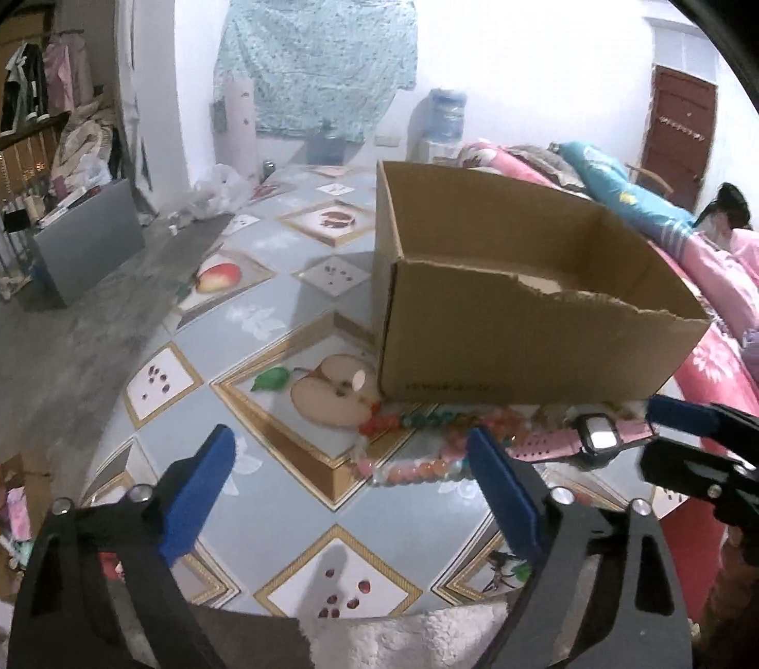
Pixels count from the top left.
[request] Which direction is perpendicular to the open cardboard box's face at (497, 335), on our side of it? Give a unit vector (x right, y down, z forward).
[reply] [-0.01, 0.72, -0.70]
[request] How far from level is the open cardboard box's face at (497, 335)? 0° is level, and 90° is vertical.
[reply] 88 degrees
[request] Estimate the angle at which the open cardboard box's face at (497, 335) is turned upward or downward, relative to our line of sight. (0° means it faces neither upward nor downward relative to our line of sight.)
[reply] downward by 48 degrees
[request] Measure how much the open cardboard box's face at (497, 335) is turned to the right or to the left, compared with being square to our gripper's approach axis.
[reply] to the left by 6 degrees
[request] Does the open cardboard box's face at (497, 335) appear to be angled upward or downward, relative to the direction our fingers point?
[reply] downward
